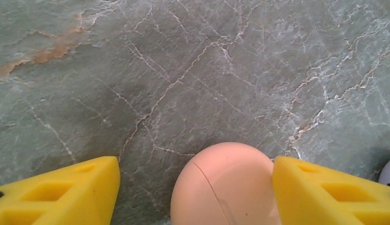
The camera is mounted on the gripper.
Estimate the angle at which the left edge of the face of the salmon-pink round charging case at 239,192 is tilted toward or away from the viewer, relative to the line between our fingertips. toward the viewer by 22 degrees
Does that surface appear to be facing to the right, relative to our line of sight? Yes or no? yes
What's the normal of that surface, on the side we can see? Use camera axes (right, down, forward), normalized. x=0.36, y=-0.04, z=-0.93
